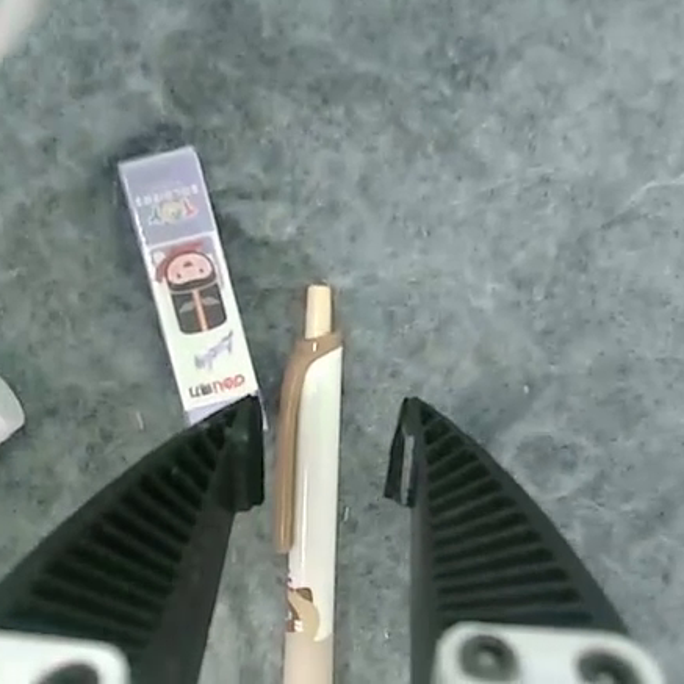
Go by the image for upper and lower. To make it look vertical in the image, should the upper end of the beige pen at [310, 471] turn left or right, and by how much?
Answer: Turn it left by 2 degrees.
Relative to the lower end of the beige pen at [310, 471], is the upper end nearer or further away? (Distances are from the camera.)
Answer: Nearer.
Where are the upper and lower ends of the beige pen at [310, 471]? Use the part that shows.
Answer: [315, 285] and [304, 683]
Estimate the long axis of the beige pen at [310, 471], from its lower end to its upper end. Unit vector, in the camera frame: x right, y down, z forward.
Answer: x=0.03, y=-1.00, z=-0.09
